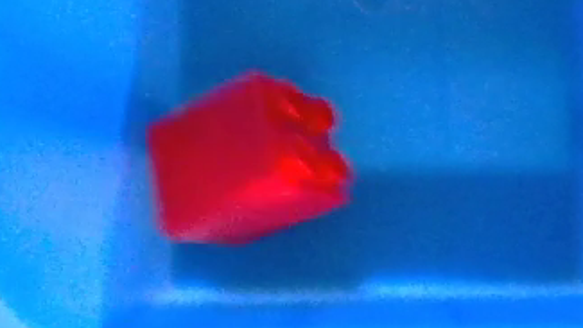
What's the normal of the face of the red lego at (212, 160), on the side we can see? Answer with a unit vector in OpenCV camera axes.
x=-0.55, y=-0.05, z=-0.83
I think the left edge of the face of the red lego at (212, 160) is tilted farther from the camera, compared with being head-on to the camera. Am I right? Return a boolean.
true
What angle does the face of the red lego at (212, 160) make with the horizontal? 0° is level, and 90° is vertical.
27°
